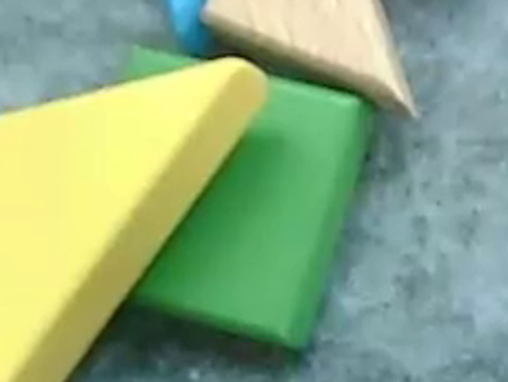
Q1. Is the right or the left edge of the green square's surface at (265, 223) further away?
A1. The left edge

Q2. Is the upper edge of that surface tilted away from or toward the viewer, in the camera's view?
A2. Away from the viewer

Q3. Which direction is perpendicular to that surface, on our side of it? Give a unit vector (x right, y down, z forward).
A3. (-0.29, -0.28, -0.91)

